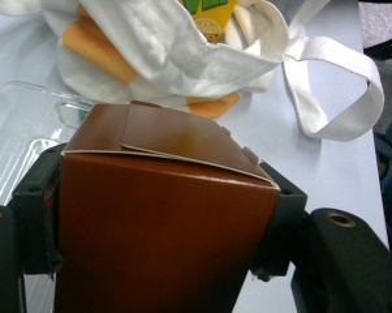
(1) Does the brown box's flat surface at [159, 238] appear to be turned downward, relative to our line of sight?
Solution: yes
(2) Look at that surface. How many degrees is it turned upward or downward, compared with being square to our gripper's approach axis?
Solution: 1 degree down
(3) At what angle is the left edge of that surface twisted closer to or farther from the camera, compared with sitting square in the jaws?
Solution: 3 degrees farther
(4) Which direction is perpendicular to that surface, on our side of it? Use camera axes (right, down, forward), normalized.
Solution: x=0.19, y=0.32, z=-0.93
